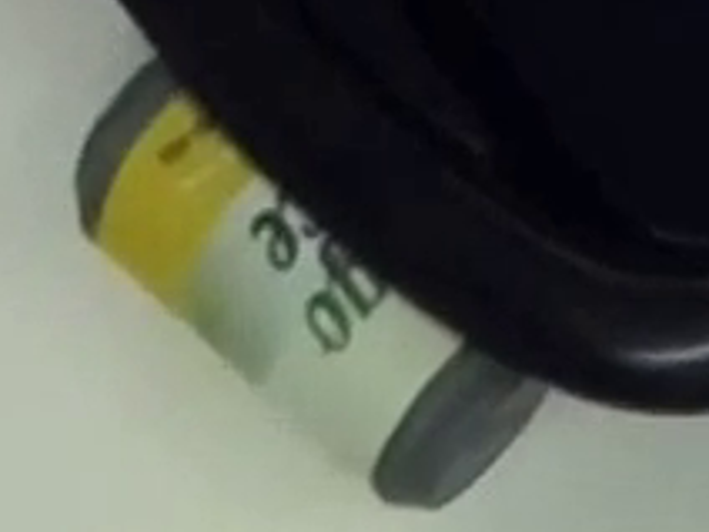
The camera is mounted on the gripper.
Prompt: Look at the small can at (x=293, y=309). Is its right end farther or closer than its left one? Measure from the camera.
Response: Closer

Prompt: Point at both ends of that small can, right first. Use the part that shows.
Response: (x=479, y=480) and (x=94, y=127)

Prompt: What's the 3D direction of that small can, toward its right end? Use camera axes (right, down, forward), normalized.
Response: x=0.73, y=0.63, z=-0.25

